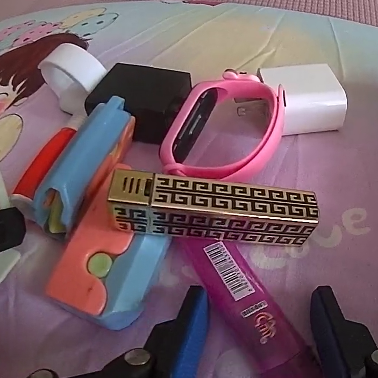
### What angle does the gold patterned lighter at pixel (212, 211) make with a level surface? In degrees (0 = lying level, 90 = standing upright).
16°

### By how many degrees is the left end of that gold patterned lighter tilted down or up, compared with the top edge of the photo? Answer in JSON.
{"direction": "up", "degrees": 7}

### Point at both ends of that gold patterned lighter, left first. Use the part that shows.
(107, 198) and (318, 223)

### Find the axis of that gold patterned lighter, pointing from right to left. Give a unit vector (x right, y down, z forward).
(-0.99, -0.12, -0.02)

